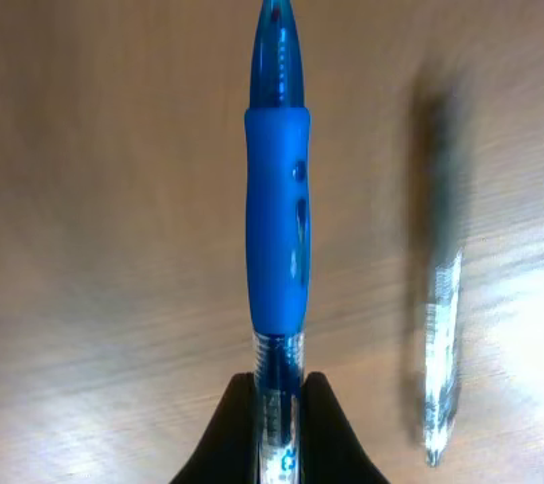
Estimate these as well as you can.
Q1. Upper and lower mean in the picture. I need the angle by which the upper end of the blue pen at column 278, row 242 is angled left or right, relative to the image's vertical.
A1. 0 degrees

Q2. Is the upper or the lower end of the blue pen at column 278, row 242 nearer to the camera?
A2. the upper end

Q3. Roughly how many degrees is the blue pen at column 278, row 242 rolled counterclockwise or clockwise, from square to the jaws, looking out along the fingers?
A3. 0 degrees

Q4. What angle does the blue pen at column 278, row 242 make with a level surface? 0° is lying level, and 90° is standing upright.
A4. 2 degrees

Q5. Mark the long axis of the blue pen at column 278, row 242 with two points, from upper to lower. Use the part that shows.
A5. column 278, row 0 and column 278, row 483

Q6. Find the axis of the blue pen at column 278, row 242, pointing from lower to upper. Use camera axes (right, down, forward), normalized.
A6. (-0.01, -0.97, -0.25)

